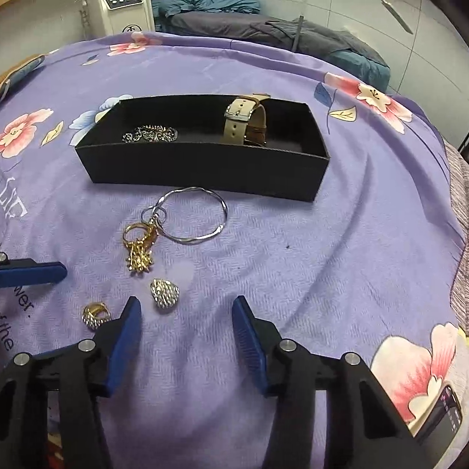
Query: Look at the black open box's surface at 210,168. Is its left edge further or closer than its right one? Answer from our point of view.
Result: further
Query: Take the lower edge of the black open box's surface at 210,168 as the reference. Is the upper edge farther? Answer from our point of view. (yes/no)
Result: no
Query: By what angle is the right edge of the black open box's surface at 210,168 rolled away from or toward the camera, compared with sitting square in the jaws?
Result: 14° toward
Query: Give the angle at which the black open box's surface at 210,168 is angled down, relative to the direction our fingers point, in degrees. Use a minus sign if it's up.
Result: 43
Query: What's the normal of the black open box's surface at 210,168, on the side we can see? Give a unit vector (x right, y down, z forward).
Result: (-0.12, 0.80, -0.58)
